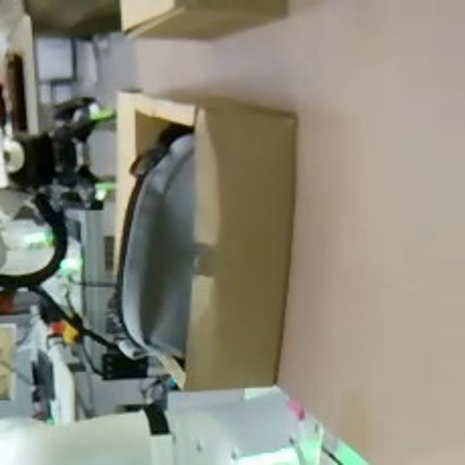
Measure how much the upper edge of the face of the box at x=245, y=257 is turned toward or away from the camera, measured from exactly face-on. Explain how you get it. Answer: Normal (right, down, forward): (0.34, 0.21, -0.92)
Result: toward by 15 degrees
